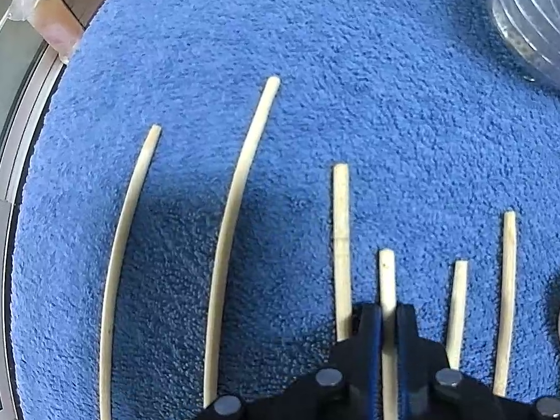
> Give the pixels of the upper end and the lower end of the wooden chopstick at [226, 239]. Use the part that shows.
[273, 75] and [208, 408]
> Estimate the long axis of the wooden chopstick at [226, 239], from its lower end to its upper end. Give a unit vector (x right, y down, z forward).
[0.22, -0.97, 0.10]
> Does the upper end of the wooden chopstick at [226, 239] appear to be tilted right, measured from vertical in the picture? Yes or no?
Yes.
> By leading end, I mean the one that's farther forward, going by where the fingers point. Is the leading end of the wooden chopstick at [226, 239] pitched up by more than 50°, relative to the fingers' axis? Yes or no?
Yes.
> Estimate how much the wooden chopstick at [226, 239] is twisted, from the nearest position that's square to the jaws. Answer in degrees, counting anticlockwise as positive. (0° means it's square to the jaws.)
-11
